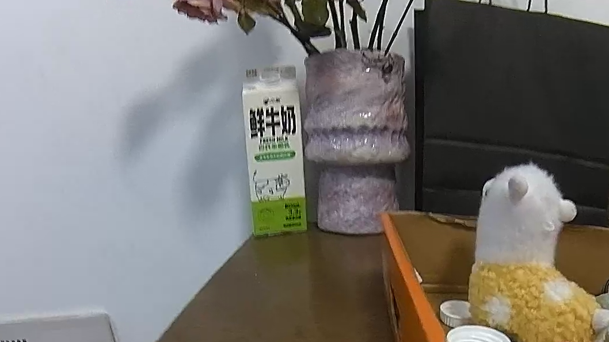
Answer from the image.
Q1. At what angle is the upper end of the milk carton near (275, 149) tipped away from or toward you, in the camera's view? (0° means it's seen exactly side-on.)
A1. 1 degree toward.

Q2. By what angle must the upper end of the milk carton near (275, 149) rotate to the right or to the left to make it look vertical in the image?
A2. Turn it 4 degrees right.

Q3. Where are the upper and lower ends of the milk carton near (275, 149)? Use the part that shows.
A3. (270, 66) and (281, 233)

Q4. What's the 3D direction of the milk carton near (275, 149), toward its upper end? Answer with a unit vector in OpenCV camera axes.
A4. (-0.06, -0.99, -0.08)

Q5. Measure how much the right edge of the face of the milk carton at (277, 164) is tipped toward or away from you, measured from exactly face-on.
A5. 2 degrees away.

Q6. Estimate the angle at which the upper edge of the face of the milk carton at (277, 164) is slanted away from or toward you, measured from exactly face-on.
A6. 3 degrees toward.

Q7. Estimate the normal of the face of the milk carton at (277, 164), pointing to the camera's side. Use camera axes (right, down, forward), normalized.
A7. (0.09, 0.08, -0.99)

